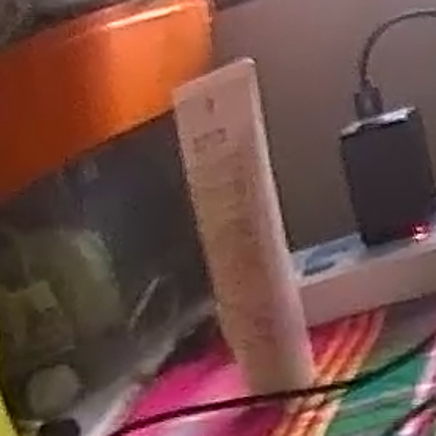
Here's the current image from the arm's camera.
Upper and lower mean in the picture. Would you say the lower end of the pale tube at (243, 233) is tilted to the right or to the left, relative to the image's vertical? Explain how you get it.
Ends: lower (283, 396); upper (216, 68)
Result: To the right

